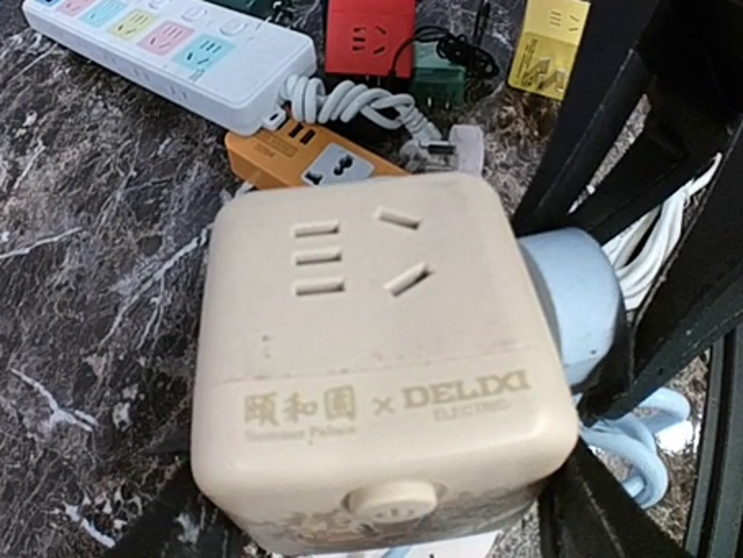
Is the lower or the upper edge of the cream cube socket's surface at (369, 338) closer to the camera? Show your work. Normal (right, down, forward): [-0.02, -0.59, -0.80]
Result: The lower edge.
